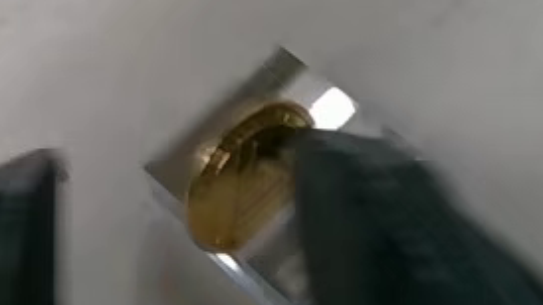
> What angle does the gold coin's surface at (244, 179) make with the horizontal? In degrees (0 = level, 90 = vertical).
50°.
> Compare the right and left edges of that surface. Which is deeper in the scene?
Right.
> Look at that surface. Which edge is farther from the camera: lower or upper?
Lower.
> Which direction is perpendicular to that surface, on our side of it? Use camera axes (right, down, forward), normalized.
x=0.67, y=0.12, z=-0.73
